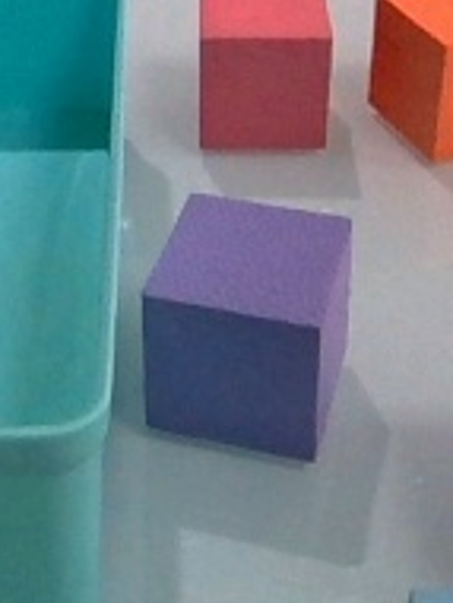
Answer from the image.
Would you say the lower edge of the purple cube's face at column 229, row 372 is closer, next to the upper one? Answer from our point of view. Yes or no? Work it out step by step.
Normal (right, down, forward): [-0.23, 0.66, -0.71]
Result: No.
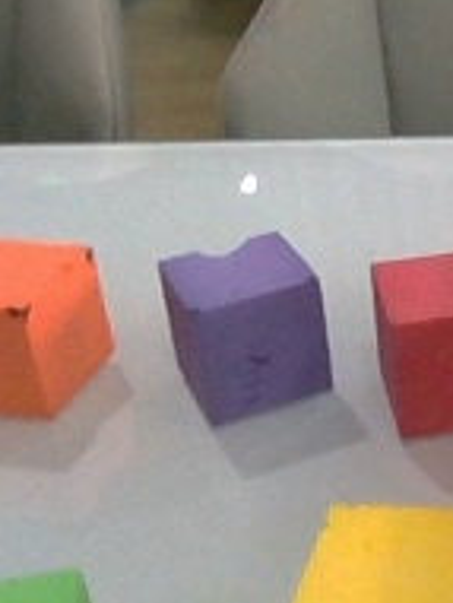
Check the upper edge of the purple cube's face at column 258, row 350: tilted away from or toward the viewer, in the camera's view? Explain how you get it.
Normal (right, down, forward): [0.31, 0.44, -0.85]
Result: Toward the viewer.
